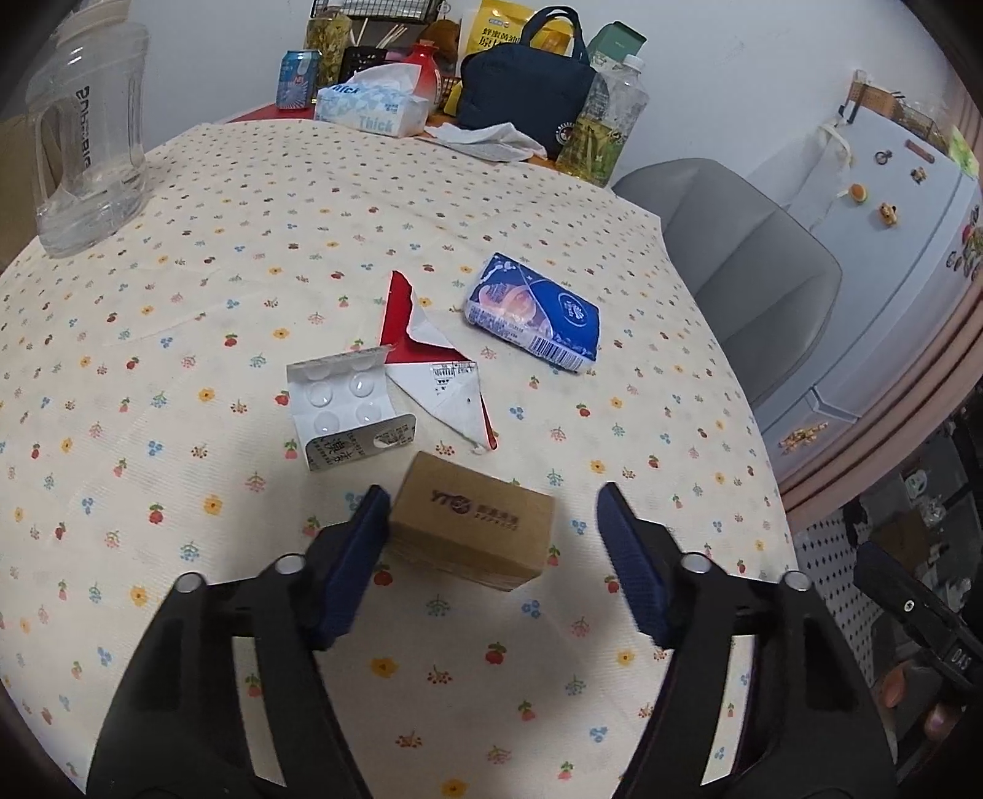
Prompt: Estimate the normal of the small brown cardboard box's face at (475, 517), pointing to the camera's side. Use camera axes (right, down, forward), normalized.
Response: x=0.30, y=-0.59, z=-0.75

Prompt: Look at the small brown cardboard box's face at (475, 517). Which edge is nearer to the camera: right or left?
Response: The left edge

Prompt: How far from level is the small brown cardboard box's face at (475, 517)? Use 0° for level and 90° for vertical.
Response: 0°

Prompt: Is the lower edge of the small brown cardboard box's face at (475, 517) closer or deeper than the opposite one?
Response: Closer

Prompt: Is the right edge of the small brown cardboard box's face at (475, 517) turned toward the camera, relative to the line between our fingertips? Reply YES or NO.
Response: NO

